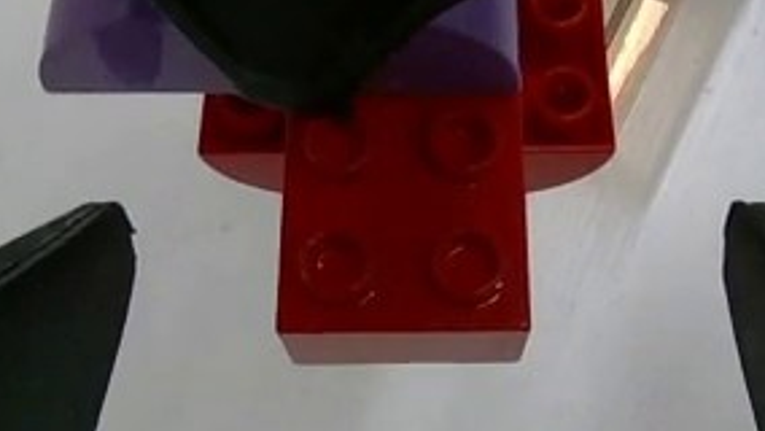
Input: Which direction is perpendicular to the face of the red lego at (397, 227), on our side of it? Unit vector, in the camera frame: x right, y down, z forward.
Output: [-0.14, -0.08, -0.99]
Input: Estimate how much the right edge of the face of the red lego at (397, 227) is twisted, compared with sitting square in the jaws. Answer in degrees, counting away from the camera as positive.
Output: -4
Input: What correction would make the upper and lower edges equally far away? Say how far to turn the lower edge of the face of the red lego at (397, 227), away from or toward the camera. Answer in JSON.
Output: {"turn": "away", "degrees": 4}
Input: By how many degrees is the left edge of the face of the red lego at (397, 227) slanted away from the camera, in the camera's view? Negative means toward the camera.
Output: 7
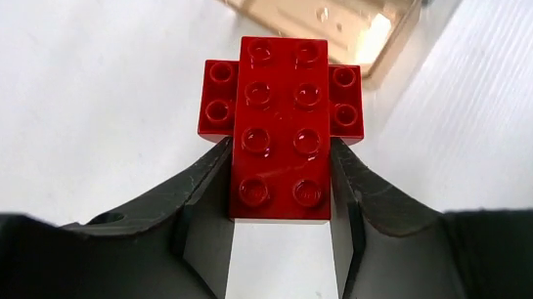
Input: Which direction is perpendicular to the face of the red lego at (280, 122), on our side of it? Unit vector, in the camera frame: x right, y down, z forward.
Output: [-0.07, -0.28, -0.96]
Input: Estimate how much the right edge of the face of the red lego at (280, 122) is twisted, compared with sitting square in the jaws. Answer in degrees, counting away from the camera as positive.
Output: 1
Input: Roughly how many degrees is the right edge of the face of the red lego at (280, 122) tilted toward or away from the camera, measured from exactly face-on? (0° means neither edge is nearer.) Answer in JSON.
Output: {"direction": "toward", "degrees": 2}
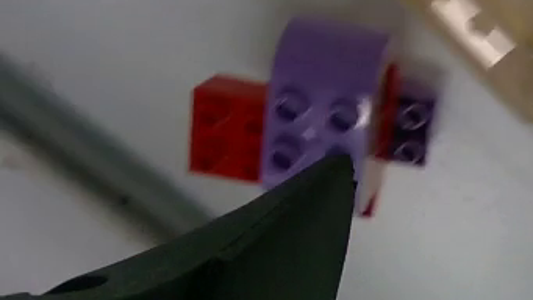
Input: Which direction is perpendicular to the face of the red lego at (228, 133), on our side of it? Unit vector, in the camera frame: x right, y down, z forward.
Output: [-0.44, 0.40, -0.81]
